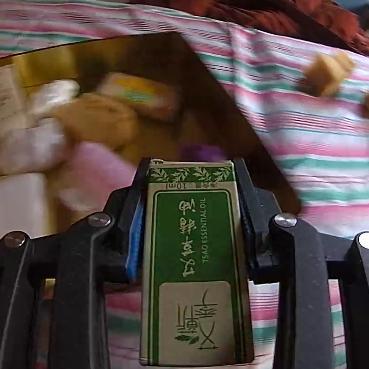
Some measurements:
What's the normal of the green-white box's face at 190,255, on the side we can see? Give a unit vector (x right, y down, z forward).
x=-0.03, y=-0.55, z=-0.84

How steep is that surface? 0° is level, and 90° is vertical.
9°

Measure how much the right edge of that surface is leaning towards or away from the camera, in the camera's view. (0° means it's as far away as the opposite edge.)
towards by 1°

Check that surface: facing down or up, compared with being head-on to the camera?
up

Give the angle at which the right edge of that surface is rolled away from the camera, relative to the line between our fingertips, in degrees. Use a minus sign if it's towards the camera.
-2

